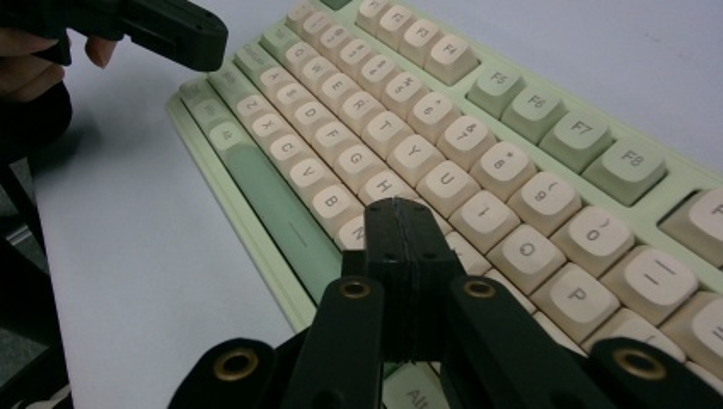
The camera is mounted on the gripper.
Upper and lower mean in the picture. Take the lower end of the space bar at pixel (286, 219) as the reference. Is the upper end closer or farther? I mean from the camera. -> farther
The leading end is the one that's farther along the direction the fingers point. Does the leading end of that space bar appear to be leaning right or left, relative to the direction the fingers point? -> left
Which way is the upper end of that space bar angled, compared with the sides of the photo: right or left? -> left
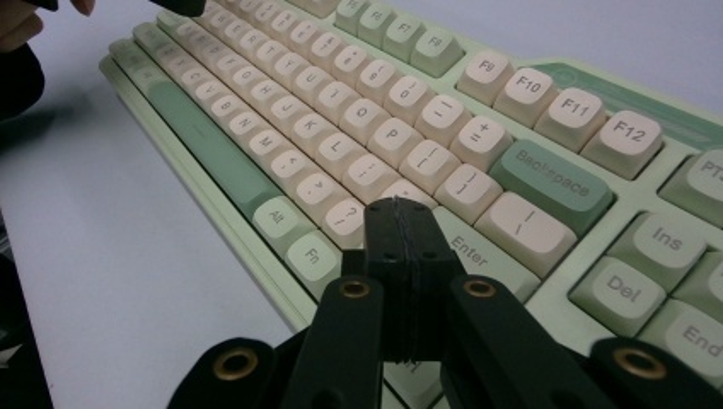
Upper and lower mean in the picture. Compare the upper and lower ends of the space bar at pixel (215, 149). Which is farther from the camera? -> the upper end
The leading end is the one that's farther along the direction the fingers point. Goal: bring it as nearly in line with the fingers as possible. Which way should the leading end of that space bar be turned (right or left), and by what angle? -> turn it right by 46 deg
